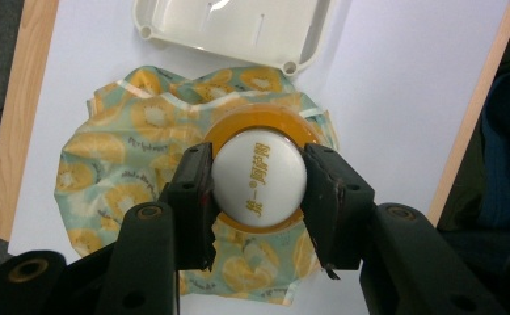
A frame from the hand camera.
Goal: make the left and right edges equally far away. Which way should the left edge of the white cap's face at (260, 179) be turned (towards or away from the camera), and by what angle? turn it towards the camera by 2°
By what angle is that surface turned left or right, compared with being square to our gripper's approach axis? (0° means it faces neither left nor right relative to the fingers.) left by 8°
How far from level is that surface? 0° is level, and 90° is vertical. 4°
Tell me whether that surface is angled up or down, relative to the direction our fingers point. up
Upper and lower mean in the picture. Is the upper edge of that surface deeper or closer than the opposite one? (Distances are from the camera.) closer
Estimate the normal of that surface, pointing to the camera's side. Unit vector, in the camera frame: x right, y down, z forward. x=-0.05, y=0.09, z=-0.99
